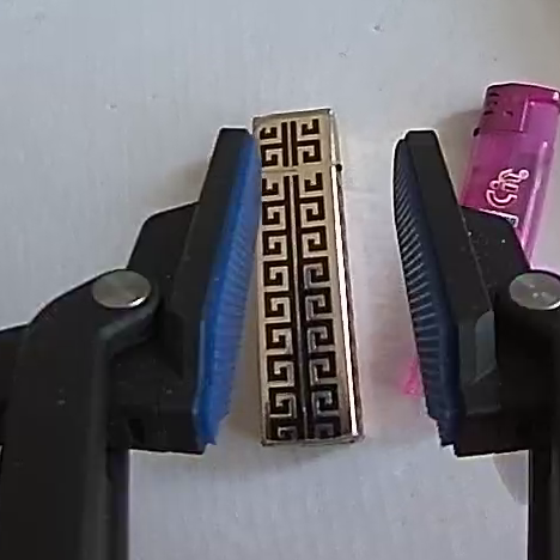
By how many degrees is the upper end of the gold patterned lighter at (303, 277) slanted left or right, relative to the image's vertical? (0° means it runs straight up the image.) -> left by 1°
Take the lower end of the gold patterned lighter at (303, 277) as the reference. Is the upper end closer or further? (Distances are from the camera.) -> further
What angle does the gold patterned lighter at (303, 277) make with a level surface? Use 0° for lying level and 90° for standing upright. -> 3°
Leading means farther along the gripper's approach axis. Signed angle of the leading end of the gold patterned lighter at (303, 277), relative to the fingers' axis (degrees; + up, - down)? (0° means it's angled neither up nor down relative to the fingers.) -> 38
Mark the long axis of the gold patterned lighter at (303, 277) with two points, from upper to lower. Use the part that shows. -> (300, 108) and (306, 443)
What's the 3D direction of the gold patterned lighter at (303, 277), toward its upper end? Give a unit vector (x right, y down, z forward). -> (0.00, -0.98, 0.22)
